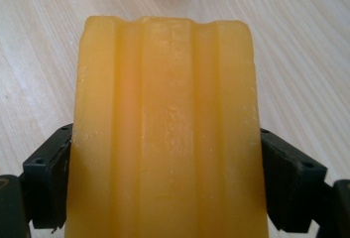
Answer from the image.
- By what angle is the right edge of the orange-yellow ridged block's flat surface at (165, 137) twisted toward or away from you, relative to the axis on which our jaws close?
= 0 degrees
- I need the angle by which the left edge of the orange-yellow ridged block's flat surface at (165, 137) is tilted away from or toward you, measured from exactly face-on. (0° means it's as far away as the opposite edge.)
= toward me by 8 degrees
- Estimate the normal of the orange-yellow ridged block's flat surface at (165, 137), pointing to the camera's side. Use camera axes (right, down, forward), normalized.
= x=0.18, y=-0.17, z=-0.97
